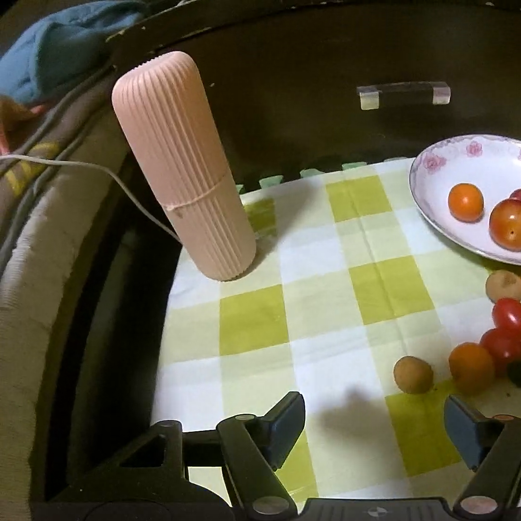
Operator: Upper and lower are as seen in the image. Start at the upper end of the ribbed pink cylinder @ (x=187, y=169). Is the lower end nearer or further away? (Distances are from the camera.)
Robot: further away
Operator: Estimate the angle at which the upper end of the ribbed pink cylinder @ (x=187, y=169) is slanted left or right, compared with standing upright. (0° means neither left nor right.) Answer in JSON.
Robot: {"direction": "none", "degrees": 0}
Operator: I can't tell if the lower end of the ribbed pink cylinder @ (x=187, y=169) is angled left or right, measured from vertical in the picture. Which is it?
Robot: right
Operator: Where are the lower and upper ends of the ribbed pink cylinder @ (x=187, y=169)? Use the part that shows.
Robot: (x=237, y=276) and (x=148, y=61)
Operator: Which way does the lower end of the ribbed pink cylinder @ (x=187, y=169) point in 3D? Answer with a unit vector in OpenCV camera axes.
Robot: [0.28, 0.66, 0.70]
